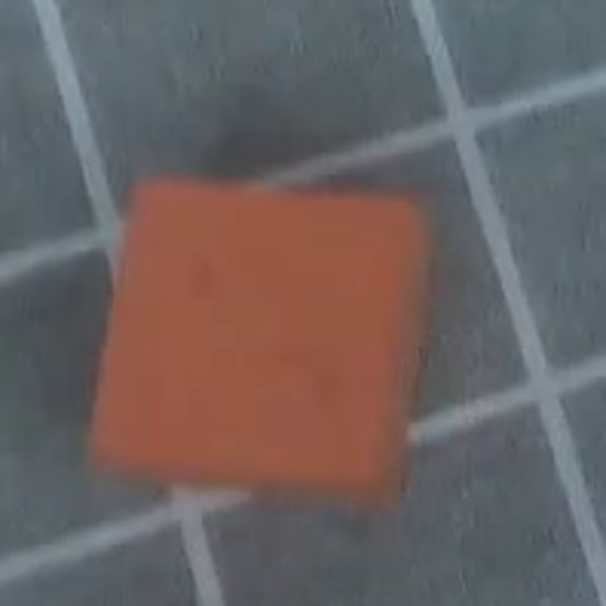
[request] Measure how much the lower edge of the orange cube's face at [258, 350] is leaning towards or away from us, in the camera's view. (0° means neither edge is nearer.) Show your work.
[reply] Normal (right, down, forward): [-0.03, -0.10, -0.99]
Result: Towards by 5 degrees.
